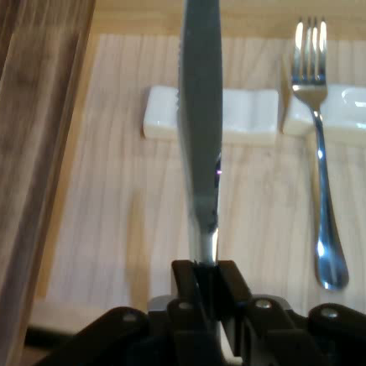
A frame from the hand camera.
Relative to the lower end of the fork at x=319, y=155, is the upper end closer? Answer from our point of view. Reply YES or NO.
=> NO
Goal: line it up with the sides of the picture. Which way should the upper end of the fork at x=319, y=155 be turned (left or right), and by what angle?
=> turn it 6 degrees right
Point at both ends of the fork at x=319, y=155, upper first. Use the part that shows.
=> x=305, y=18 and x=333, y=290
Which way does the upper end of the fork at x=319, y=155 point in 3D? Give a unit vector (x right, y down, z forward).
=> (-0.02, -0.95, 0.32)
